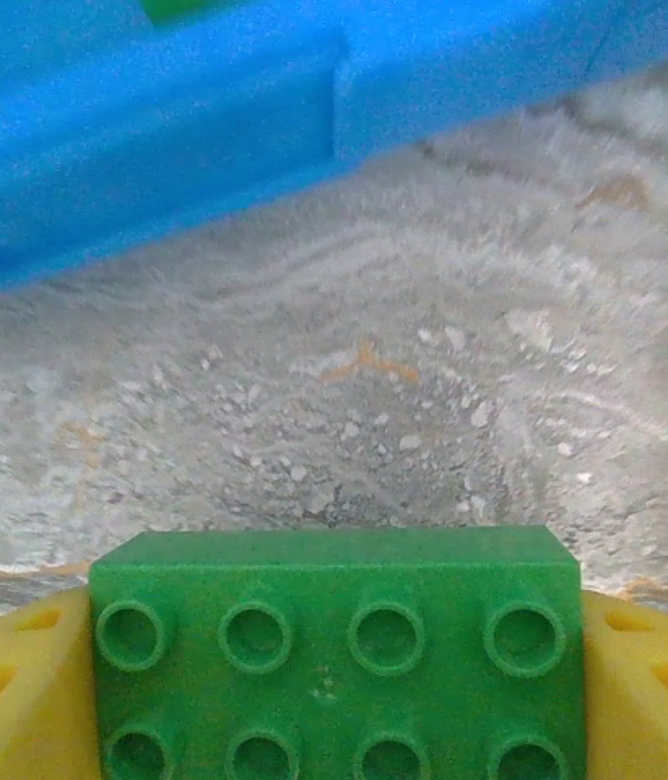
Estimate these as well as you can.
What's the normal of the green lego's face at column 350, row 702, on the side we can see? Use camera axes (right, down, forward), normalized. (-0.09, -0.04, -1.00)
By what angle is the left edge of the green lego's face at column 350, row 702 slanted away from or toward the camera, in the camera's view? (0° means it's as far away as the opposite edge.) away by 4°
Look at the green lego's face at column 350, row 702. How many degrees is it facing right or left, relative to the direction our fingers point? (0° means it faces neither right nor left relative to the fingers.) left by 6°
